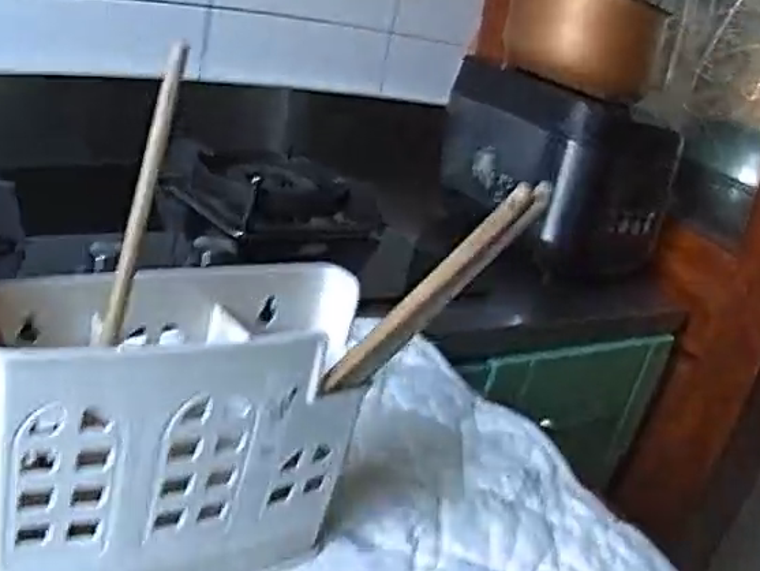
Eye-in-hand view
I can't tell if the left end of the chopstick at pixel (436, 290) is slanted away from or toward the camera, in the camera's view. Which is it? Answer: Away.
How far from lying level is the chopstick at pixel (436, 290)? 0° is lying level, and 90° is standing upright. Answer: 61°.
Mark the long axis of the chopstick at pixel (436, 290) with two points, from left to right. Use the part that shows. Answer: (322, 397) and (546, 181)
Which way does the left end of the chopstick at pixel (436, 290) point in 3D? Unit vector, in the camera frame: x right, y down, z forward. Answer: x=-0.63, y=0.63, z=0.46
